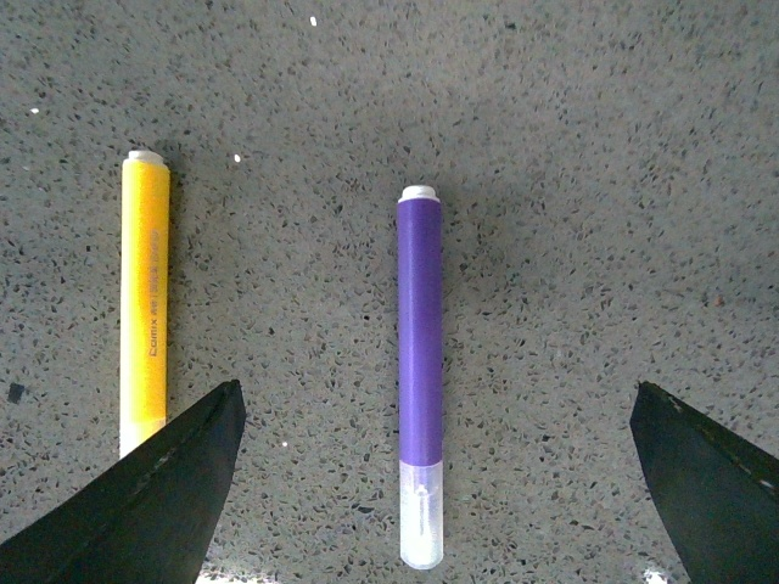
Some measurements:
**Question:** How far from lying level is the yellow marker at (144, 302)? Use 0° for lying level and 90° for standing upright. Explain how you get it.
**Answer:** Ends: upper (145, 150); lower (144, 454)
Axis, lower to upper (right, down, forward): x=-0.01, y=-1.00, z=0.04
Up: x=-0.02, y=-0.07, z=-1.00
Result: 2 deg

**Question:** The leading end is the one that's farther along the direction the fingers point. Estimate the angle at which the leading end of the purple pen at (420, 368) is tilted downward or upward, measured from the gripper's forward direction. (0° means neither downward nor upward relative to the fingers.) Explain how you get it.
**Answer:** Ends: upper (417, 186); lower (422, 568)
Axis, lower to upper (right, down, forward): x=-0.01, y=-1.00, z=0.06
Fingers: x=0.00, y=-0.49, z=0.87
Result: up by 57 deg

